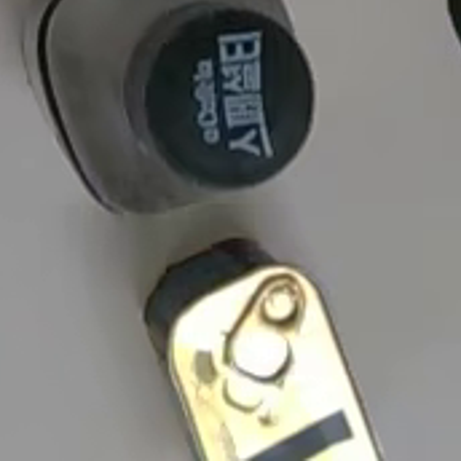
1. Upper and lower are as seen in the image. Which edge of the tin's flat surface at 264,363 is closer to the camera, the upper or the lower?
The upper edge
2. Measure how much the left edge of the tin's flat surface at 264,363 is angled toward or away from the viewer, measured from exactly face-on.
Toward the viewer by 18°
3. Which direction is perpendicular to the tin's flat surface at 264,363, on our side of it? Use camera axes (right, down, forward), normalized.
(0.26, 0.28, -0.93)
